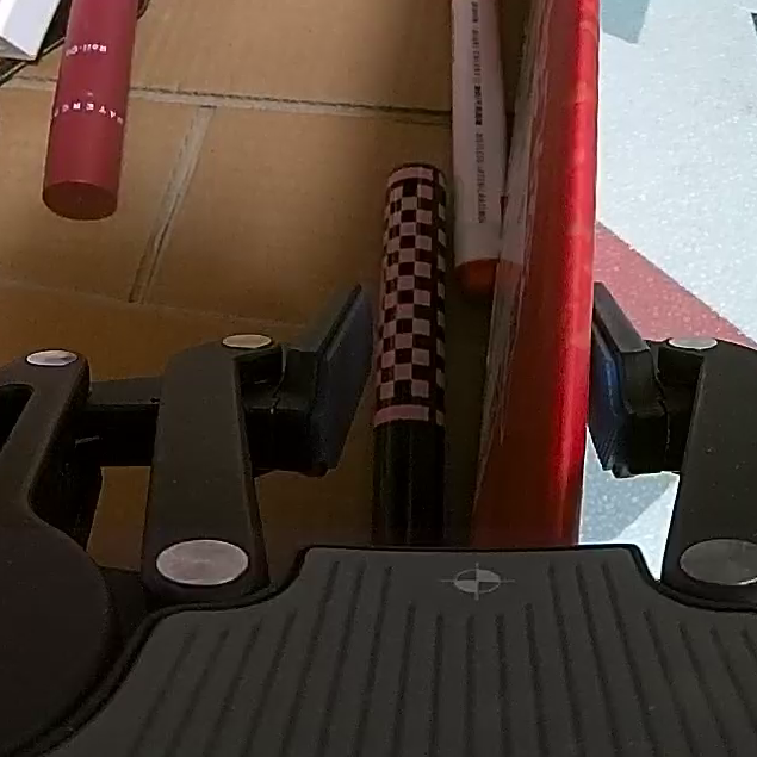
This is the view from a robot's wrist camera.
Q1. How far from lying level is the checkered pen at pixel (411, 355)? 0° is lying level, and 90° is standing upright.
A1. 4°

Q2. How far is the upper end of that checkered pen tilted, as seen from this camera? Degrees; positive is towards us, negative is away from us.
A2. -31

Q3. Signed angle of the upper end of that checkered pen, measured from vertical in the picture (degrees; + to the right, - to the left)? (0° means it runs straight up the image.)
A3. 1

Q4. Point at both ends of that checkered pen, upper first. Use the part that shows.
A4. (416, 163) and (407, 545)

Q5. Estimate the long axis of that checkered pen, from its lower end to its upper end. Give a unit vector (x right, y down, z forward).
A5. (0.04, -0.88, 0.47)

